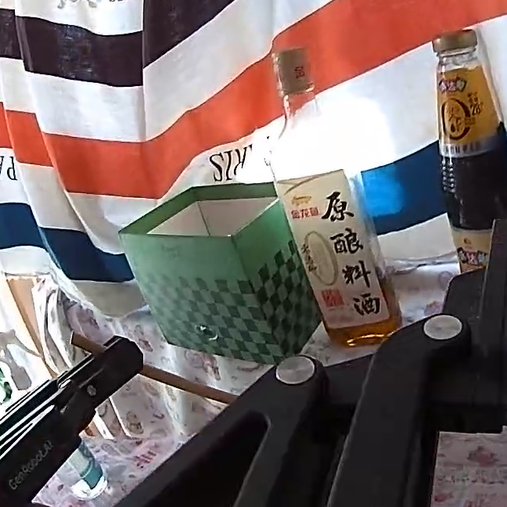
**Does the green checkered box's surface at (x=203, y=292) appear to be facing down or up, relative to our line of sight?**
down

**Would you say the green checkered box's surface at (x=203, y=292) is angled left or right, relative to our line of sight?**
left

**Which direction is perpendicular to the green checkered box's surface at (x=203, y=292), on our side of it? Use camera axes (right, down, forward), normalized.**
[-0.55, 0.49, -0.68]

